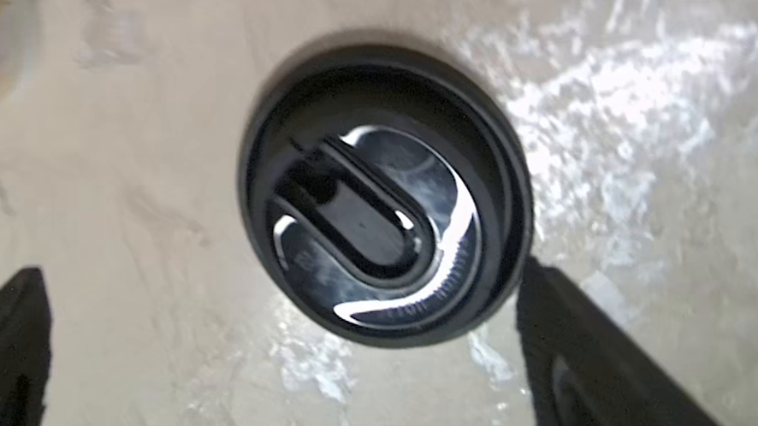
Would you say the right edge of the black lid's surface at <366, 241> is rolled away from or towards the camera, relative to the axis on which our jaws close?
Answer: Towards
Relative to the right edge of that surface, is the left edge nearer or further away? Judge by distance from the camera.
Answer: Further away
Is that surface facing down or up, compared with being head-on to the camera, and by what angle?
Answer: Down by 34°
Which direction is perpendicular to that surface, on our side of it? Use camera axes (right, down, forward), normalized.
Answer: [-0.10, 0.53, -0.84]
